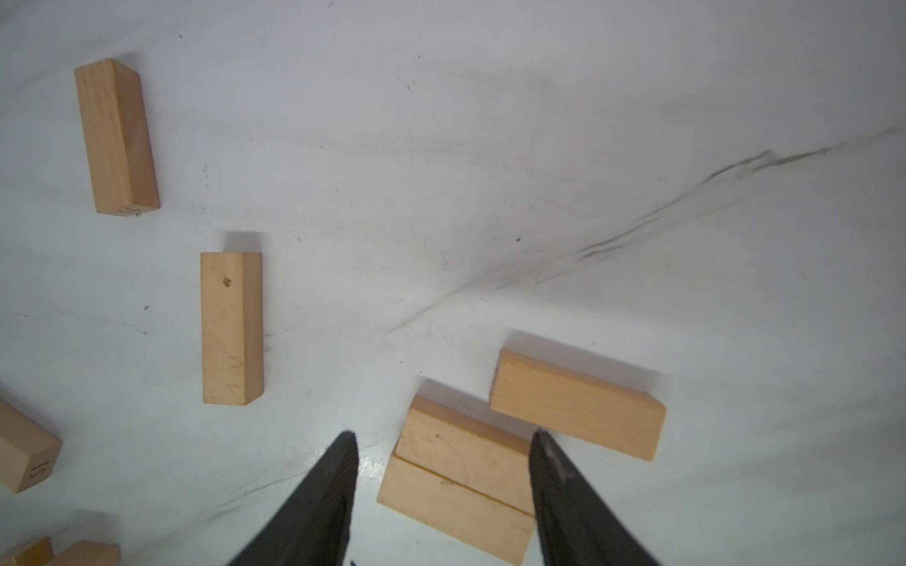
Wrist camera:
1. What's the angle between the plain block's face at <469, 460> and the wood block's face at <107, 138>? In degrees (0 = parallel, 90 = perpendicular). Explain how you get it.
Normal (right, down, forward): (-0.05, 0.08, -1.00)
Other normal: (-0.09, 0.06, -0.99)
Result: 3°
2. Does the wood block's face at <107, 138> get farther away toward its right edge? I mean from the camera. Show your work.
Normal (right, down, forward): (-0.09, 0.06, -0.99)
Result: no
